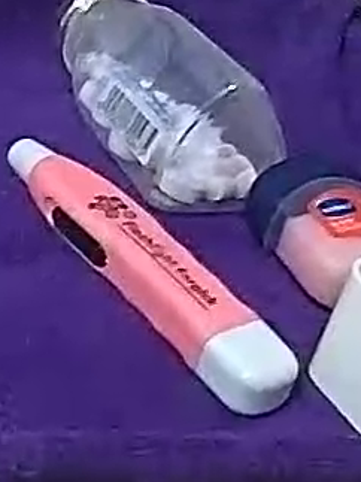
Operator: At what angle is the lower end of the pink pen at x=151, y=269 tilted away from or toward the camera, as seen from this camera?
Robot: 34 deg toward
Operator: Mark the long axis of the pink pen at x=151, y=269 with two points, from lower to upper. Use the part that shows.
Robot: x=278, y=406 and x=16, y=141
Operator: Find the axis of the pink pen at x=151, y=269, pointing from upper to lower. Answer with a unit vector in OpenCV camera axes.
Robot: x=0.61, y=0.59, z=-0.54
